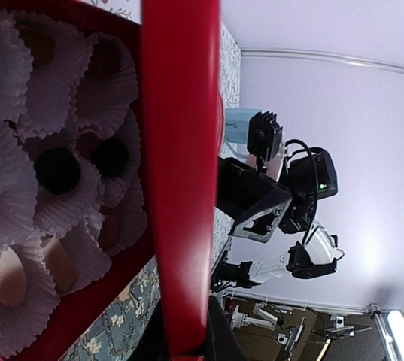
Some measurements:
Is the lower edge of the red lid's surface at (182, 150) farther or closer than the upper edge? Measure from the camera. farther
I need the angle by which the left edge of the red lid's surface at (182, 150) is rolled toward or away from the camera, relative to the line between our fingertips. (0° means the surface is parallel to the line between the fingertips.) 0°
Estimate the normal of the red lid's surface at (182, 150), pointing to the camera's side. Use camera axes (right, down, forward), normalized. (0.06, 0.40, -0.91)
